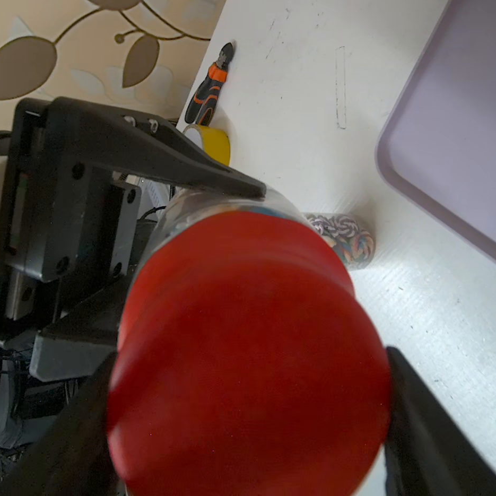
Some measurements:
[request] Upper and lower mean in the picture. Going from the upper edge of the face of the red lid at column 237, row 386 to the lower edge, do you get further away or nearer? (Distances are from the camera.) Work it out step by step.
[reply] Normal (right, down, forward): [0.13, 0.10, -0.99]
Result: further away
